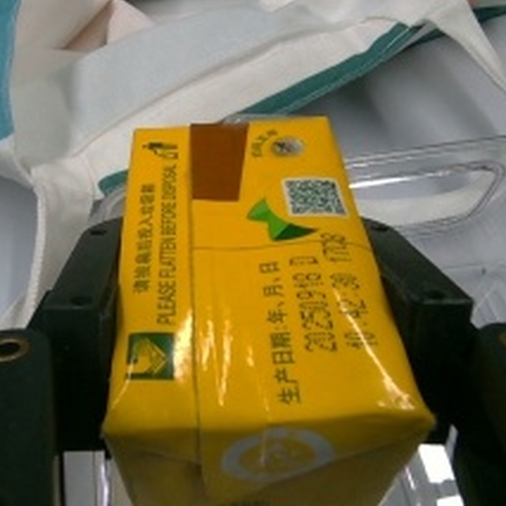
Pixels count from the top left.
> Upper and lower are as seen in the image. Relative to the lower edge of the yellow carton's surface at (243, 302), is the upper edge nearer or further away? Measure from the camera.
further away
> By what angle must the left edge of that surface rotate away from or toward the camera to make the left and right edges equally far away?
0°
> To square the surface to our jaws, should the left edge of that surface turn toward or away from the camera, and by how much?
turn it 5° toward the camera
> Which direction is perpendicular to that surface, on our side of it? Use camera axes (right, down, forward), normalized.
(0.02, -0.64, -0.77)
